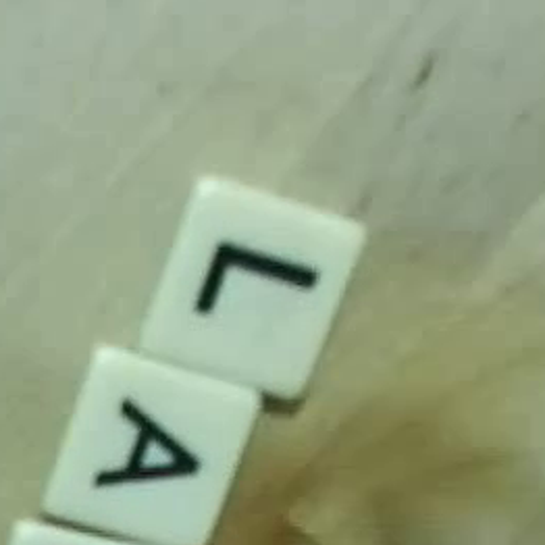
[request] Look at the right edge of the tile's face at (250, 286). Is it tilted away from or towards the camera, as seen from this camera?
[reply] away from the camera
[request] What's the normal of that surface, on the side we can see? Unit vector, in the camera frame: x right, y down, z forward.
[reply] [0.28, -0.04, -0.96]
